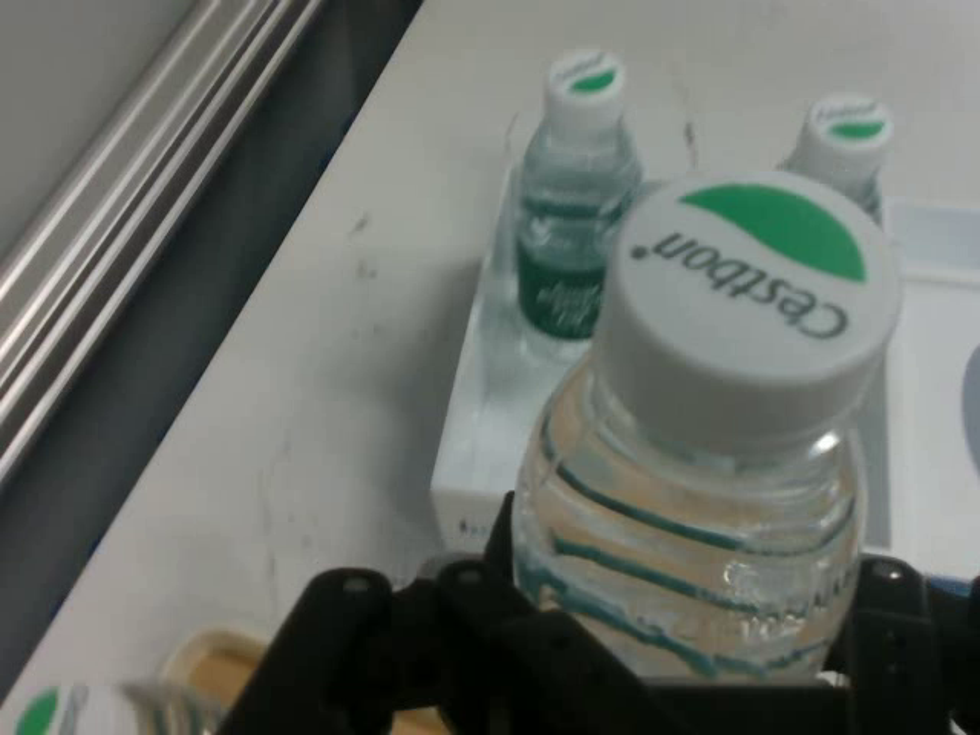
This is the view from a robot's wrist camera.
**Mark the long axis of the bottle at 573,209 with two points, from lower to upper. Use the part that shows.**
550,357 and 599,50

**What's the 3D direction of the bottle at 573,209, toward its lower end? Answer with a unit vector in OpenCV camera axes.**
(-0.05, 0.62, 0.78)

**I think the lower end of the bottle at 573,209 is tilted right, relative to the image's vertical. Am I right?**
no

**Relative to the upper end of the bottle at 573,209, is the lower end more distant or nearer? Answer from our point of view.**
more distant

